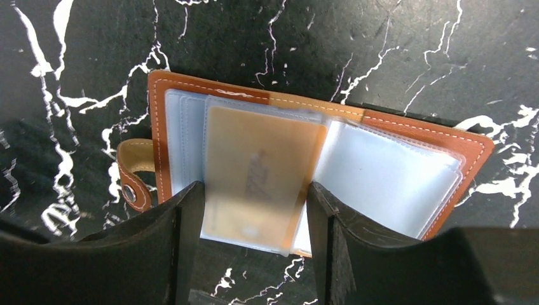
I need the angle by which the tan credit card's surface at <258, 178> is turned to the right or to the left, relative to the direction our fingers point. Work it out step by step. Normal (right, down, forward): x=-0.09, y=0.52, z=-0.85
Fingers: x=-0.01, y=-0.76, z=0.65
Result: 6 deg left
